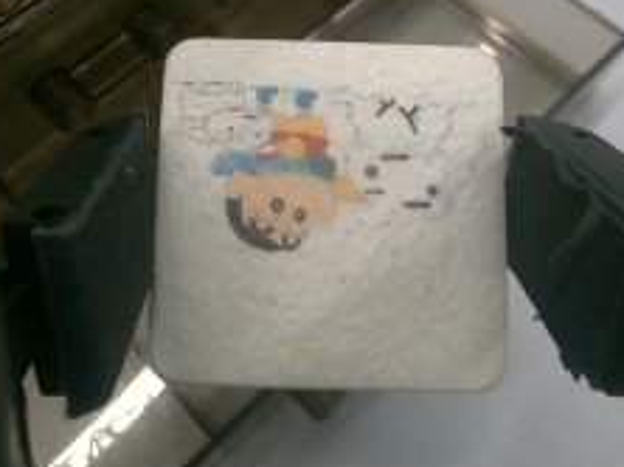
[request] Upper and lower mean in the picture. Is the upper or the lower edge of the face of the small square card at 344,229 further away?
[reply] Upper
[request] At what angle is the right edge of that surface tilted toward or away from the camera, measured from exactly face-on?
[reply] Away by 6°
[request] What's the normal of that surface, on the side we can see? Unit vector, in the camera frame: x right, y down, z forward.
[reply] [0.05, -0.15, -0.99]
